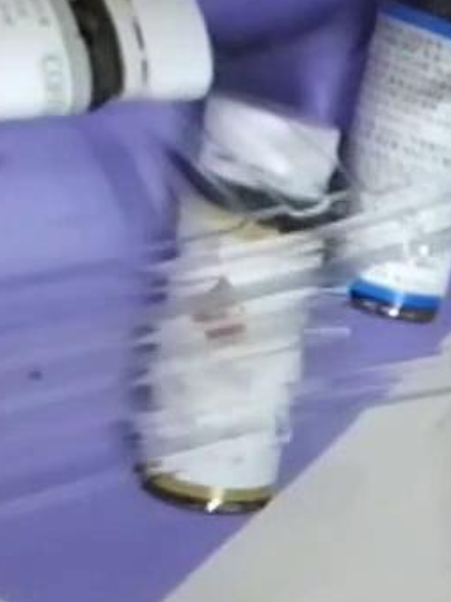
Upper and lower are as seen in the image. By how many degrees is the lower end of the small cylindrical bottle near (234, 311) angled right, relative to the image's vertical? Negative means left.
-10
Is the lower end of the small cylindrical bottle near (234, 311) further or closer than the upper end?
further
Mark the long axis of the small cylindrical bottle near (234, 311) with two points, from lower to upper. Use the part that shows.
(200, 511) and (269, 107)
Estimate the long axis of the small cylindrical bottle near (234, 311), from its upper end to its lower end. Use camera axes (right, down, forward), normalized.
x=-0.19, y=0.95, z=0.25
